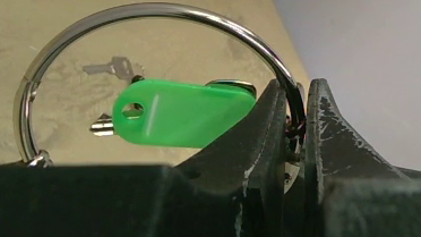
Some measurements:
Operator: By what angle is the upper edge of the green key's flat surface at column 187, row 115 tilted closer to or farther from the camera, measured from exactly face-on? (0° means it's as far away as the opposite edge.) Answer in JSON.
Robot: {"direction": "closer", "degrees": 13}
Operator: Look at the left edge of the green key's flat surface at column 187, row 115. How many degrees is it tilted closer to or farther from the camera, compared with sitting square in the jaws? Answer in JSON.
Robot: {"direction": "closer", "degrees": 15}
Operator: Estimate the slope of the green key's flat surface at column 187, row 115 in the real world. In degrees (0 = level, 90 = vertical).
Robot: 56°.
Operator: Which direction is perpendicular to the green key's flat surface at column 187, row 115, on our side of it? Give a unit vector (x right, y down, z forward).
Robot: x=0.02, y=0.23, z=-0.97
